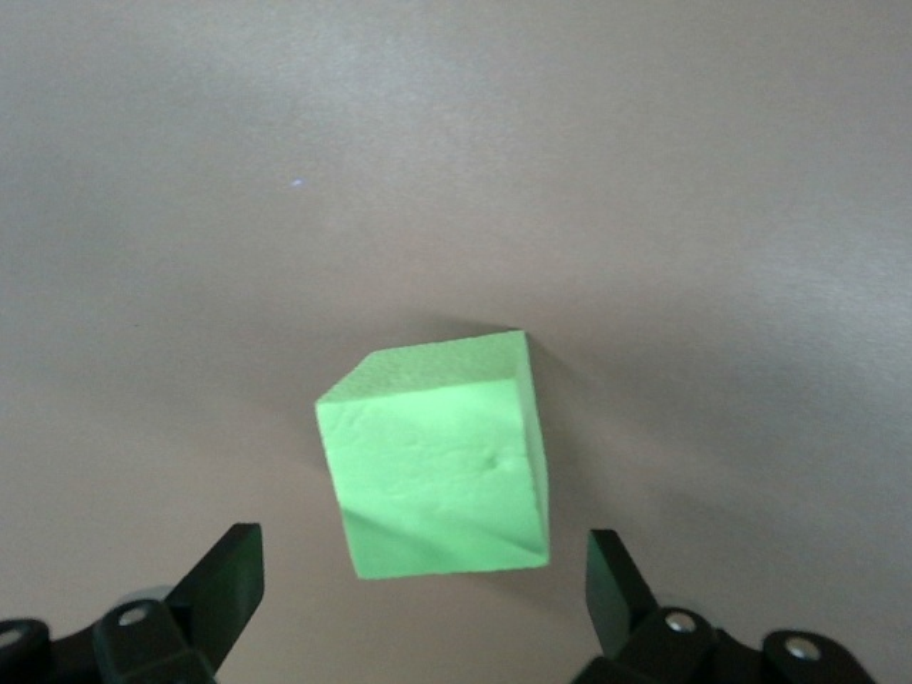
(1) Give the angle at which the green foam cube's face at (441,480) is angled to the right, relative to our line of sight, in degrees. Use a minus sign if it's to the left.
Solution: -11
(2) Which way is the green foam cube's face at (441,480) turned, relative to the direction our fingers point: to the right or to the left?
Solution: left
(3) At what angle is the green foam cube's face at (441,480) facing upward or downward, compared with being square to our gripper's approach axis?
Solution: down by 6°
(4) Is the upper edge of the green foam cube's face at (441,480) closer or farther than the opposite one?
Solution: closer
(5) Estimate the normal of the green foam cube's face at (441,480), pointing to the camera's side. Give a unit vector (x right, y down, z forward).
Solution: (-0.16, 0.17, -0.97)
